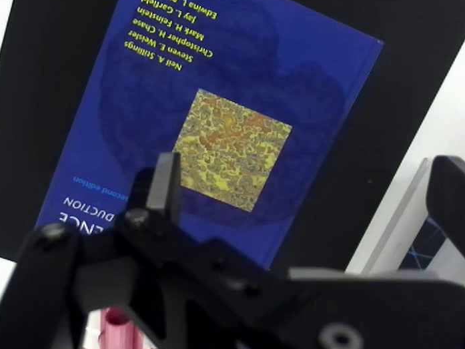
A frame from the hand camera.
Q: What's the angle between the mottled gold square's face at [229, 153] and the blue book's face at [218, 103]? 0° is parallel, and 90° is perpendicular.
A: 0°.
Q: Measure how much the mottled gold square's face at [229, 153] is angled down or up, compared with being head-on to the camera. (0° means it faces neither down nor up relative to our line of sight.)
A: 19° down.
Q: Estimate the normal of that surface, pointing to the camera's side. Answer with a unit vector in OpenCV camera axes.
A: [0.05, 0.37, -0.93]
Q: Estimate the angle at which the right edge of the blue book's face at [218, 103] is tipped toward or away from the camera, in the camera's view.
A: 1° away.
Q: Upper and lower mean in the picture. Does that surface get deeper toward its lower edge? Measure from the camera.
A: Yes.
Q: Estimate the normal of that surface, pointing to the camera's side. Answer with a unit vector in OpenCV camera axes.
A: [0.05, 0.37, -0.93]
